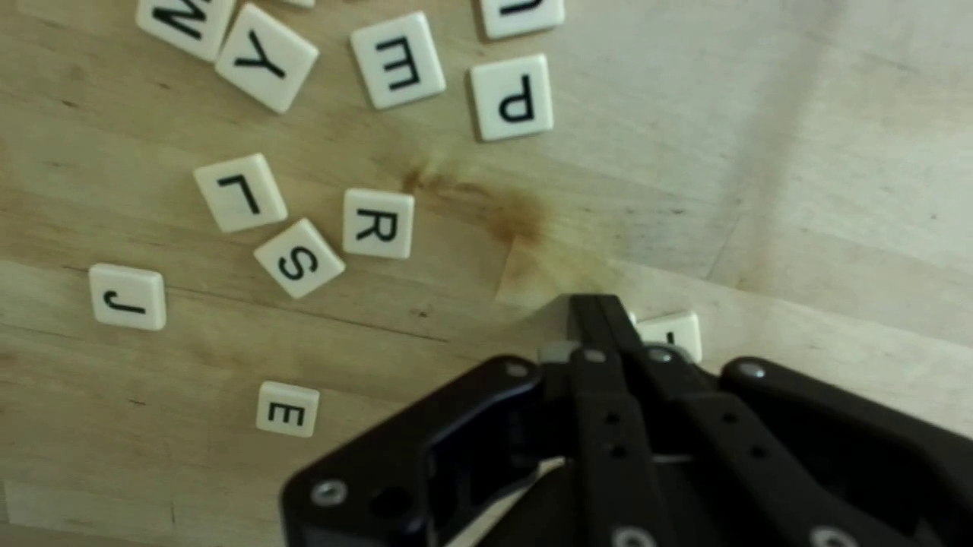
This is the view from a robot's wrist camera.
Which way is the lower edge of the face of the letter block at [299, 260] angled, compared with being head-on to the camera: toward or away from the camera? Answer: Away from the camera.
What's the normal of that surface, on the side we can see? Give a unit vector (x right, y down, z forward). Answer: x=0.03, y=0.44, z=-0.90
